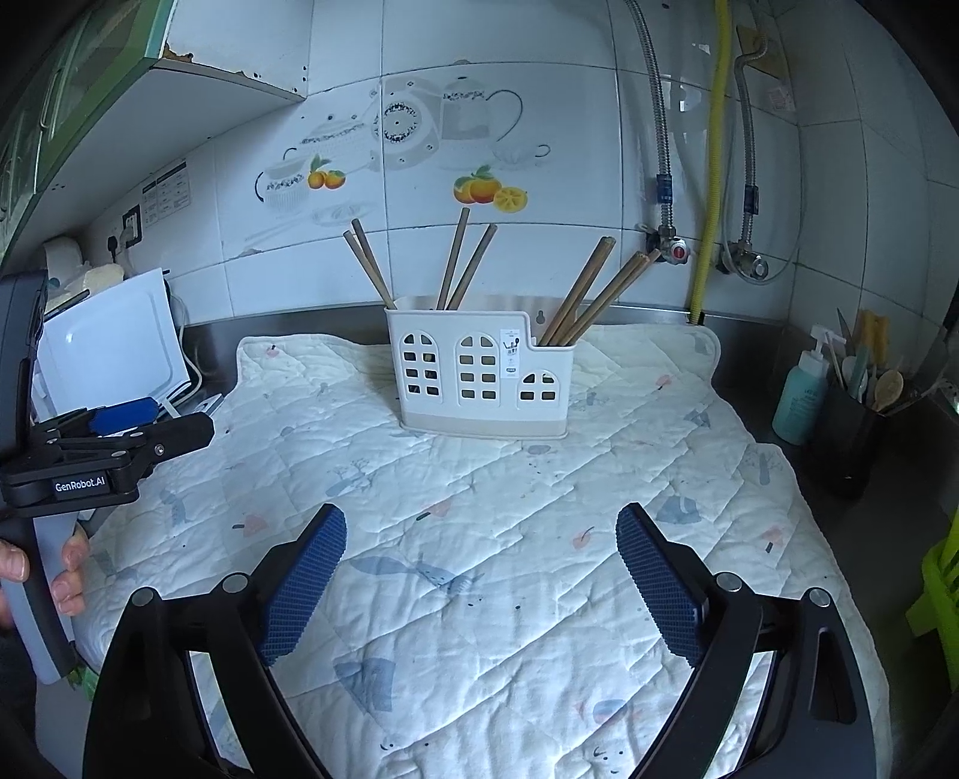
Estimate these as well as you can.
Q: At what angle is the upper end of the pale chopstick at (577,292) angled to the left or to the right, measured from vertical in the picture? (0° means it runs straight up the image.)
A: 32° to the right
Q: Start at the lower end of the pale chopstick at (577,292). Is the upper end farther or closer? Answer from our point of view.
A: Closer
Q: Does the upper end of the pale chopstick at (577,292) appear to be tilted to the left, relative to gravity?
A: No
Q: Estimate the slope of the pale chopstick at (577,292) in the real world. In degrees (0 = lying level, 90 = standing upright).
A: 57°
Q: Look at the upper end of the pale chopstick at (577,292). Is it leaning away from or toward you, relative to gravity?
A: Toward me
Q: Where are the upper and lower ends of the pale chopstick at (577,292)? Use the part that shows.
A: (611,237) and (543,347)
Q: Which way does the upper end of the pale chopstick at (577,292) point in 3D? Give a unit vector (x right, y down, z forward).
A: [0.27, -0.55, -0.79]
